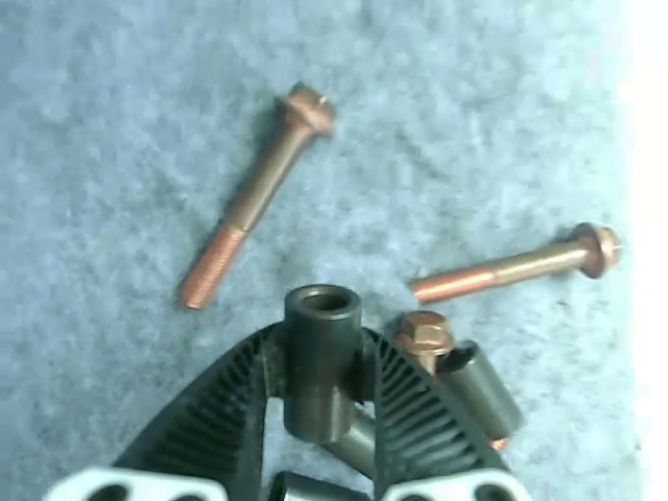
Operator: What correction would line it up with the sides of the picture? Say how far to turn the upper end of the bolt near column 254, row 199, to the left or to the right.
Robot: Turn it 33 deg left.
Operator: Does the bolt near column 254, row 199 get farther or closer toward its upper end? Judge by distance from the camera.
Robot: Closer.
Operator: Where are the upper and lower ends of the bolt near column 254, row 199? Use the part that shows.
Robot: column 321, row 94 and column 185, row 304
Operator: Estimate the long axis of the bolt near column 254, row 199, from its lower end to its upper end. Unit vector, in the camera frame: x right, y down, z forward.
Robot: x=0.56, y=-0.82, z=-0.14
